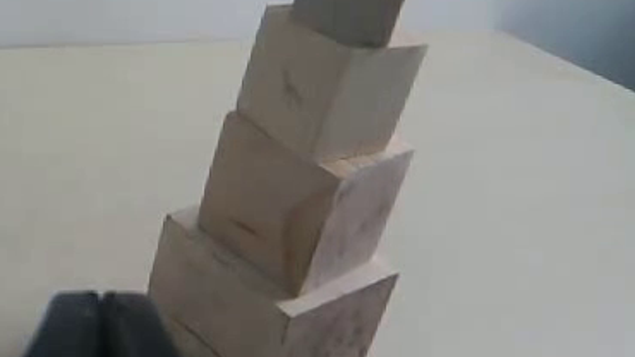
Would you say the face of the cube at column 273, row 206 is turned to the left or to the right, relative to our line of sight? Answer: left
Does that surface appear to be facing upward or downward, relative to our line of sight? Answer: down
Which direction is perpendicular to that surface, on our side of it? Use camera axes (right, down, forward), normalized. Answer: x=-0.55, y=0.22, z=-0.81
